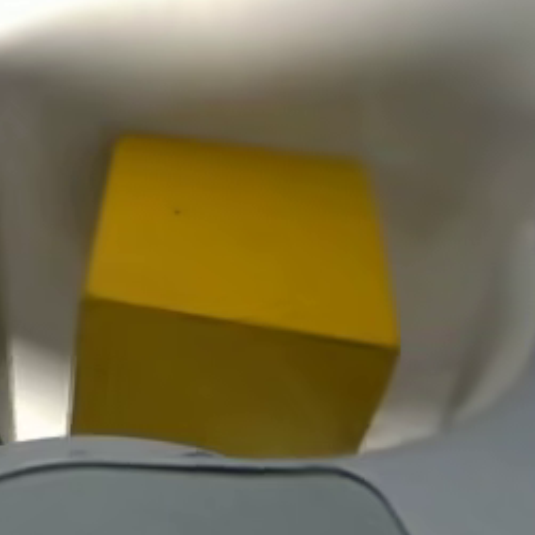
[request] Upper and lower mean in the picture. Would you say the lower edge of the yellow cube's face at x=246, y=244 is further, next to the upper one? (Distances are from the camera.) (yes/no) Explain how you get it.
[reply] Normal (right, down, forward): [0.19, -0.70, -0.69]
Result: No
